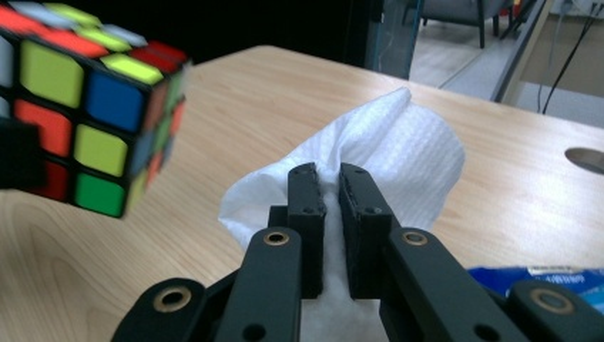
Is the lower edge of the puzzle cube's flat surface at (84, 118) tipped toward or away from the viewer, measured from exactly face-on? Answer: away
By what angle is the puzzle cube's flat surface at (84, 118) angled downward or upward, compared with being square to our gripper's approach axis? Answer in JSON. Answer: {"direction": "down", "degrees": 10}
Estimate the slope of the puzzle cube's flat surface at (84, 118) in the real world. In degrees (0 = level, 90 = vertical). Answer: 80 degrees
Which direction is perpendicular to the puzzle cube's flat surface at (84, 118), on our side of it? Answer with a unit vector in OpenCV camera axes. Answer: (0.07, 0.46, -0.88)
